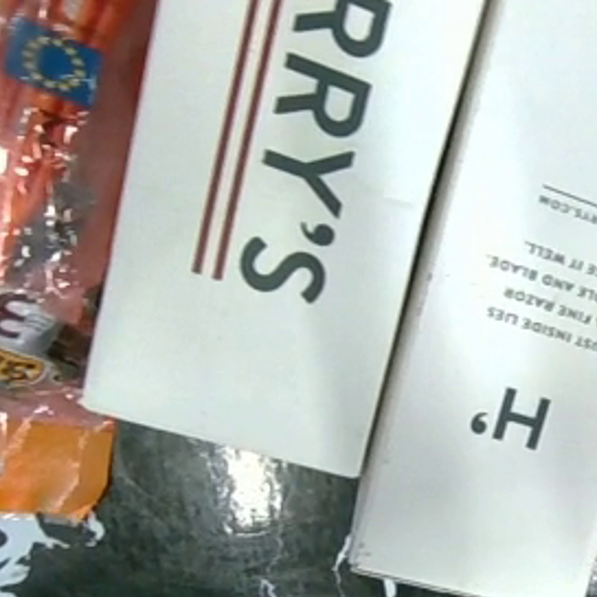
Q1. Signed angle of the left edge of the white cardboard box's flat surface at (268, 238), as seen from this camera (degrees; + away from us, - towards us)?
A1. 9

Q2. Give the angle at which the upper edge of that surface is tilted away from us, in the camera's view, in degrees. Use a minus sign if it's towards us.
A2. 0

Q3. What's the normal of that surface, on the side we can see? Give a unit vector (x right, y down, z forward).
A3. [-0.14, 0.05, -0.99]

